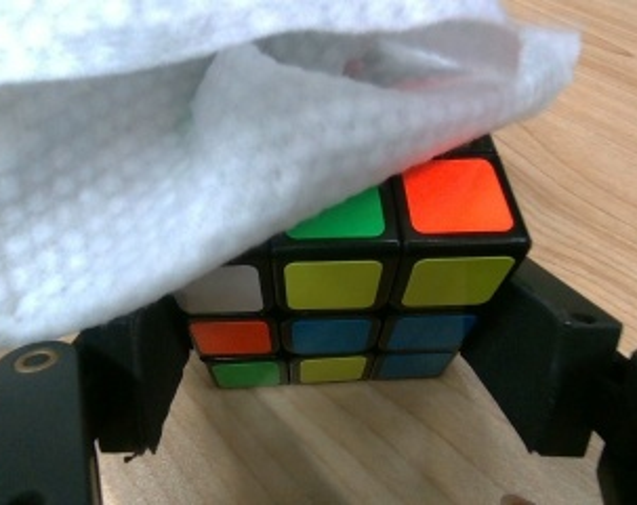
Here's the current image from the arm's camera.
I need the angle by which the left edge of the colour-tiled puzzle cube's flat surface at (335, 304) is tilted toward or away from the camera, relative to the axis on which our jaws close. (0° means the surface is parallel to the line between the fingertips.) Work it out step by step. Normal (right, down, forward): (0.07, 0.76, -0.64)
Line between the fingertips: (1.00, 0.01, 0.09)
Result: 1° toward the camera
